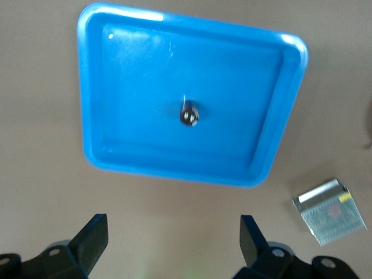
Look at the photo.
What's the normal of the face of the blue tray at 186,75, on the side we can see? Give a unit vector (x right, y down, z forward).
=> [0.01, 0.41, -0.91]
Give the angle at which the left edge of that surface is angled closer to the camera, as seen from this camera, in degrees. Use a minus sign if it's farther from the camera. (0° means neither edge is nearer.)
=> 1
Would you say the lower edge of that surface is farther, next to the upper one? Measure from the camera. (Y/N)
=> Y
